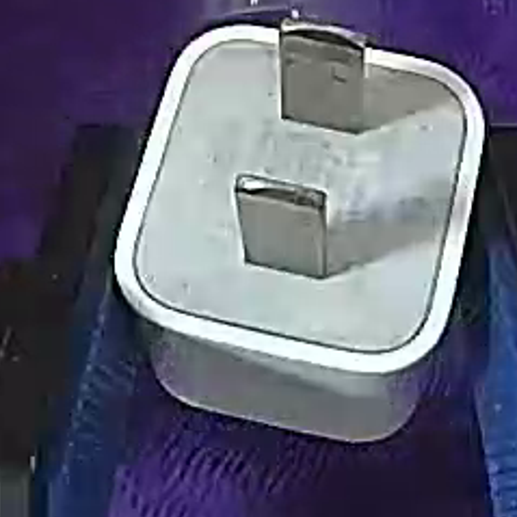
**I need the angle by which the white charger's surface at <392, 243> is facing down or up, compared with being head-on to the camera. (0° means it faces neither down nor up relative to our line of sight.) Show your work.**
Normal (right, down, forward): x=-0.09, y=-0.20, z=-0.98
Result: 12 deg up.

